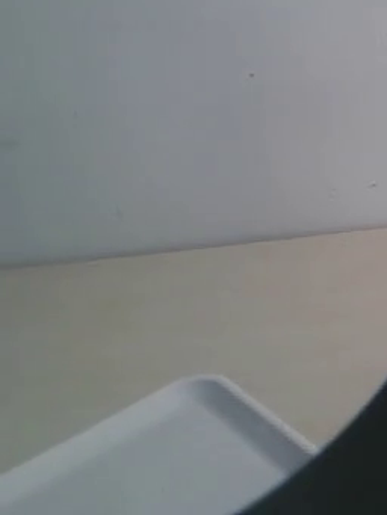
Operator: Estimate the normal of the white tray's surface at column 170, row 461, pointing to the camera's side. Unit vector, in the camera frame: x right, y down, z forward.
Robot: x=-0.24, y=-0.88, z=-0.41
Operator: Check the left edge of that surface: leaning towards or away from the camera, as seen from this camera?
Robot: away
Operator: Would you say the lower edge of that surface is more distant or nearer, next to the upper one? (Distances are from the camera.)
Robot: nearer
